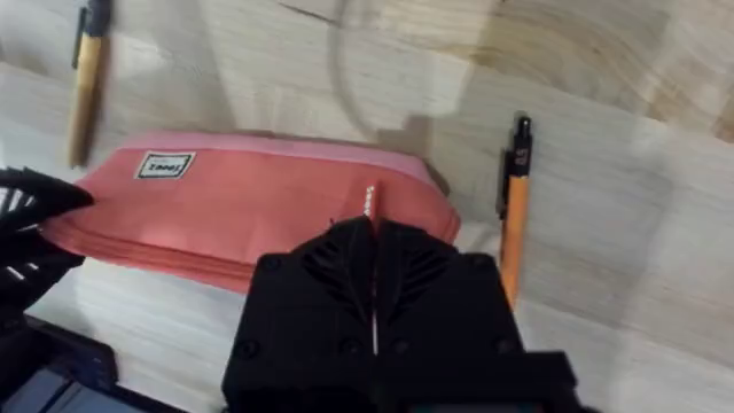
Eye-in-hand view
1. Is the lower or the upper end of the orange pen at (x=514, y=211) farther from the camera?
Lower
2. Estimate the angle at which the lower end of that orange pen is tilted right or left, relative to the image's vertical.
4° left
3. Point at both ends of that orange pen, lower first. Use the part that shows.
(x=507, y=306) and (x=520, y=116)
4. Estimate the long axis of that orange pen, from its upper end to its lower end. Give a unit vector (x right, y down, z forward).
(0.11, 0.86, 0.49)
